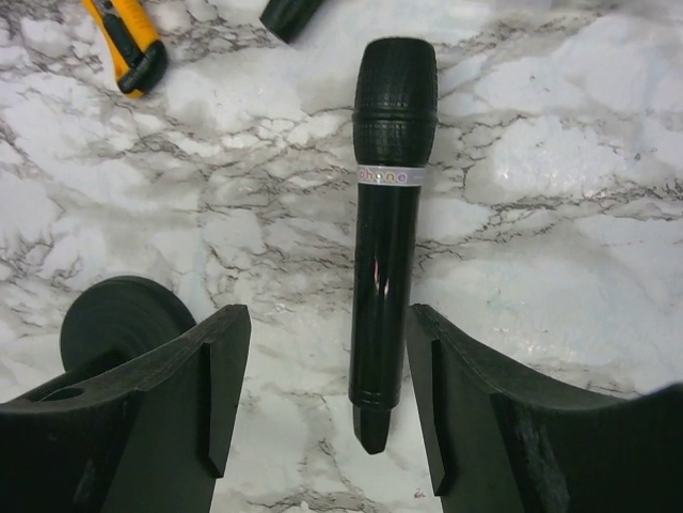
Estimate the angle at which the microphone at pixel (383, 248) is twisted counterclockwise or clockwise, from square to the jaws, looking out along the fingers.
4 degrees clockwise

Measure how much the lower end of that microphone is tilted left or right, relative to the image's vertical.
4 degrees left

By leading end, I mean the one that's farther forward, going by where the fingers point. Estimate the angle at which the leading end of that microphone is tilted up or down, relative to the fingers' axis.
55 degrees up

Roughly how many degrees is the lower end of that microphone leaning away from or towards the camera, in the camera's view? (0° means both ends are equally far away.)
16 degrees away

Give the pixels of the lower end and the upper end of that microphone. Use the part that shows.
(369, 453) and (397, 37)

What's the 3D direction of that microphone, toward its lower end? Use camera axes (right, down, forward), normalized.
[-0.04, 0.97, 0.25]

